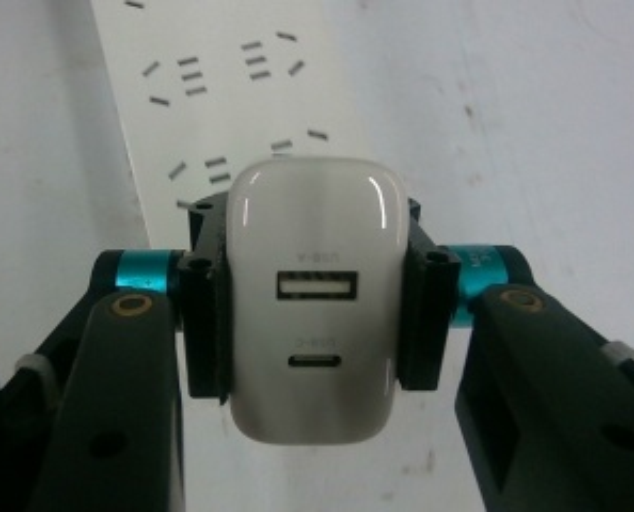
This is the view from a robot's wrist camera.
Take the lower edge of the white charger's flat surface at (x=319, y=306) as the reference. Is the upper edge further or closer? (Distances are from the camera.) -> closer
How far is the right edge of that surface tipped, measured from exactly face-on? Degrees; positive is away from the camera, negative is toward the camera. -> 3
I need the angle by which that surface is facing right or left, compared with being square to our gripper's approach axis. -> 4 degrees left
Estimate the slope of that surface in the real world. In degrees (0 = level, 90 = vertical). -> 21 degrees
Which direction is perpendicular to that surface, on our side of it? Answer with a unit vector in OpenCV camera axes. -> [0.05, 0.19, -0.98]
